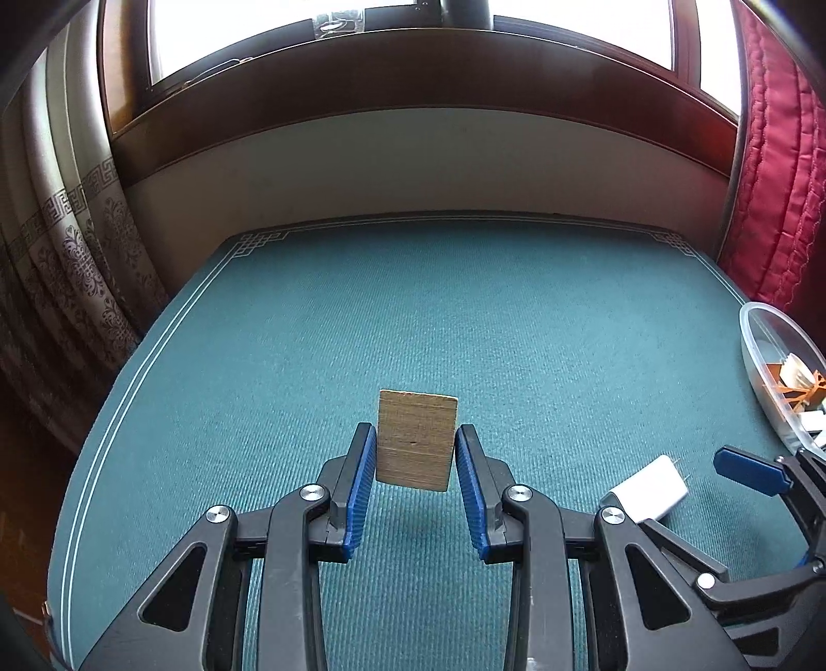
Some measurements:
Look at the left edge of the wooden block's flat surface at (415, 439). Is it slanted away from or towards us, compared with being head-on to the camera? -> away
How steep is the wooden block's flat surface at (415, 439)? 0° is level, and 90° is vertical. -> 48°
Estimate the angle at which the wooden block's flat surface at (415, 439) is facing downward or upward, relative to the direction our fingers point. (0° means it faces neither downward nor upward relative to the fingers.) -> up by 13°
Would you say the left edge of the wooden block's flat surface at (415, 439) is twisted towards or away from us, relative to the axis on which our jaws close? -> away
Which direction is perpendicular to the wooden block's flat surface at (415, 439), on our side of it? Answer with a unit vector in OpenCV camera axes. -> (-0.24, 0.00, -0.97)
